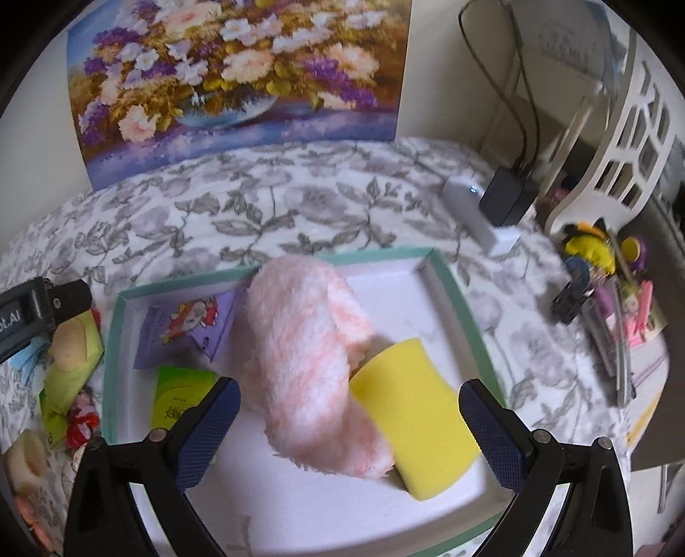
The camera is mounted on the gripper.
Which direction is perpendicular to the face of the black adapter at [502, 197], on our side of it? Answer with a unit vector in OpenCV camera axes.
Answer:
x=-0.92, y=0.27, z=-0.27
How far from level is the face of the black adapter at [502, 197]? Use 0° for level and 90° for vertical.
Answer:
89°
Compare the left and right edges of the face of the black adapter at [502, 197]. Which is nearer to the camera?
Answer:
Right
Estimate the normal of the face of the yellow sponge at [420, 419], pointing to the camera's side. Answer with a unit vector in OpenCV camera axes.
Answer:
x=0.07, y=-0.59, z=-0.81
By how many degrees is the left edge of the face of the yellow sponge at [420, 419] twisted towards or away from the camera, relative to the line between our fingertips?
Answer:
5° towards
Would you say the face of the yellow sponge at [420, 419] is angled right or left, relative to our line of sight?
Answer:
Right
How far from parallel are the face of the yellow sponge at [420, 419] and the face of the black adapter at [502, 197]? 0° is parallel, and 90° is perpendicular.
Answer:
90°
